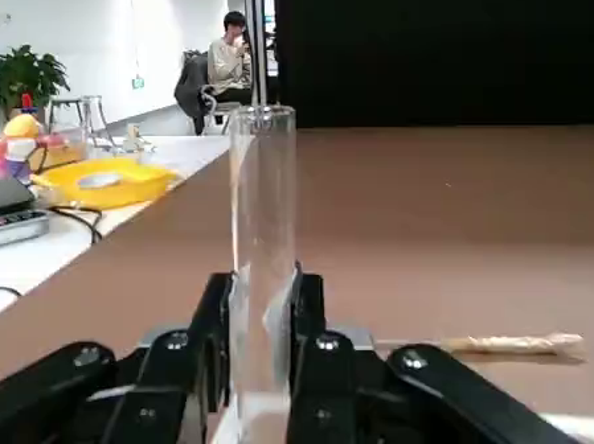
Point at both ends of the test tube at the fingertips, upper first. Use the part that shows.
267,105 and 258,443

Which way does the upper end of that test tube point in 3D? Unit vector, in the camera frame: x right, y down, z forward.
[0.03, -0.96, -0.27]

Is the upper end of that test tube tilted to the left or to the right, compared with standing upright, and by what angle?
5° right

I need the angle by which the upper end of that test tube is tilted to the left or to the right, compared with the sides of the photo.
2° right

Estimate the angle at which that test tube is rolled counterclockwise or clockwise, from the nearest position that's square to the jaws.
2° CW

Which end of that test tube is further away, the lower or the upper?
Lower

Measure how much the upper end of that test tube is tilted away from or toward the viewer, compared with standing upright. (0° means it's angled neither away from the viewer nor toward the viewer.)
4° away

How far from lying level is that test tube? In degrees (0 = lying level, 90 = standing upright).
84°

